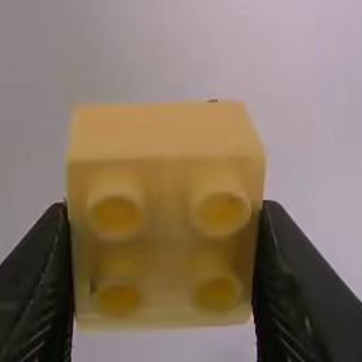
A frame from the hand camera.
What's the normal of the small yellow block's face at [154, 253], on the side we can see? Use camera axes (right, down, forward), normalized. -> [0.04, 0.58, -0.81]
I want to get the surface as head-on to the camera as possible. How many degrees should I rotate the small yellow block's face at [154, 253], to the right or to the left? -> 0 degrees.
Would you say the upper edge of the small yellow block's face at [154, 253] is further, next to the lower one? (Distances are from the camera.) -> No.
